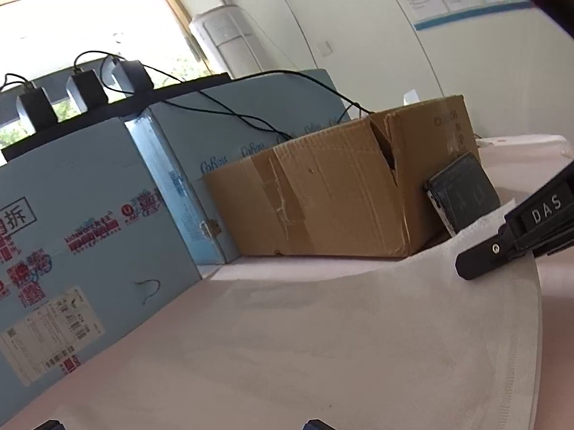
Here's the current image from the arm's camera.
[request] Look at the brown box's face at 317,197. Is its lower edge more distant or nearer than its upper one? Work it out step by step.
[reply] Normal (right, down, forward): x=-0.65, y=0.43, z=-0.63
Result: More distant
